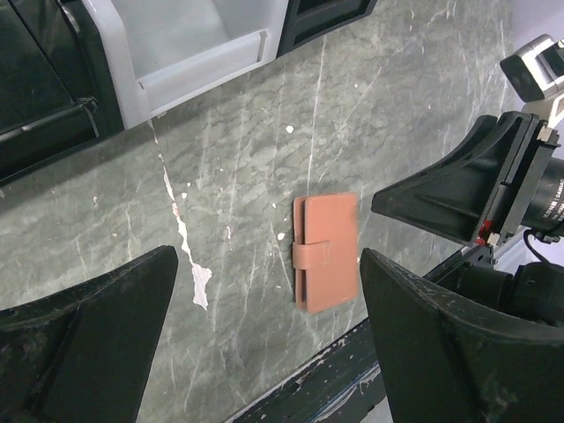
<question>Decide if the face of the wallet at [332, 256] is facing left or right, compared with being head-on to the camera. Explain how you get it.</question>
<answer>Normal (right, down, forward): x=0.63, y=0.08, z=-0.78
Result: right</answer>
